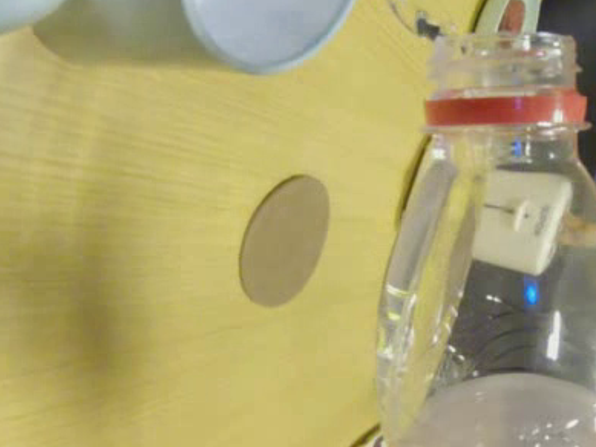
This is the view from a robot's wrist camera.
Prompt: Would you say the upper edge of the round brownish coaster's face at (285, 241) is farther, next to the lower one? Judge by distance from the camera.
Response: no

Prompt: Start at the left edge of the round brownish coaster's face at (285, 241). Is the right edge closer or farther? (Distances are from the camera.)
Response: farther

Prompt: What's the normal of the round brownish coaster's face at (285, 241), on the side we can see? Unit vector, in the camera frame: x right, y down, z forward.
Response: (0.81, 0.25, -0.53)

